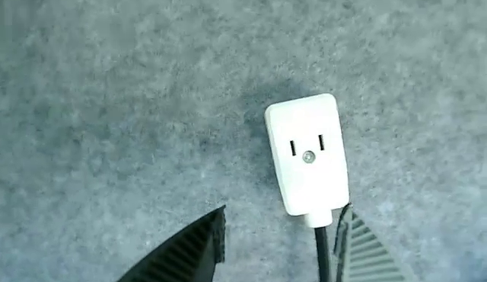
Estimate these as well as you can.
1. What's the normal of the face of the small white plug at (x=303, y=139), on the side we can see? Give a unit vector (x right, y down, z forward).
(-0.07, 0.08, -0.99)
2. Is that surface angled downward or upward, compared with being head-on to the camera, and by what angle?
5° downward.
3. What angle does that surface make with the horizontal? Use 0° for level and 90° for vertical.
1°.
